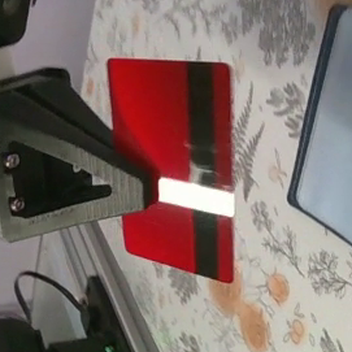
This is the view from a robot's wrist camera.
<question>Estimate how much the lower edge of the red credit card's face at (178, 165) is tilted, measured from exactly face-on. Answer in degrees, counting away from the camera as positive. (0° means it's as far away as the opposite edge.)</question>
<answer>21</answer>
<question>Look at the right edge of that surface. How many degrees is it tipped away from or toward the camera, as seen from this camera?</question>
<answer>34° toward the camera</answer>
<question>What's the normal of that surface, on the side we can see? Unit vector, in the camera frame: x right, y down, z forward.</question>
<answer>(-0.54, 0.32, -0.78)</answer>
